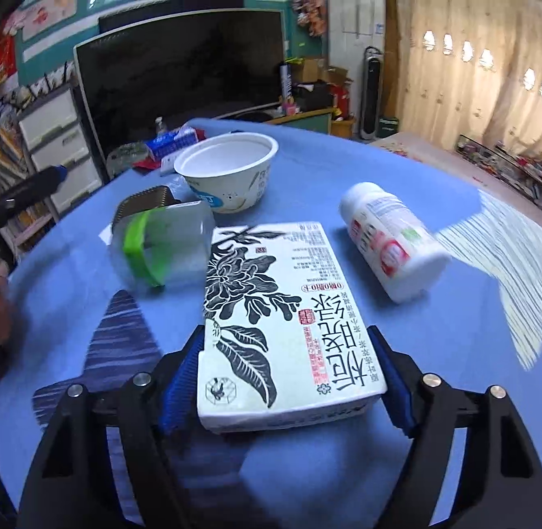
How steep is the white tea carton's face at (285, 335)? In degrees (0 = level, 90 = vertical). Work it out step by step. Normal (right, down, forward): x=-0.04, y=-0.73, z=-0.68
Up: x=-0.09, y=-0.65, z=-0.76
Result: 7°
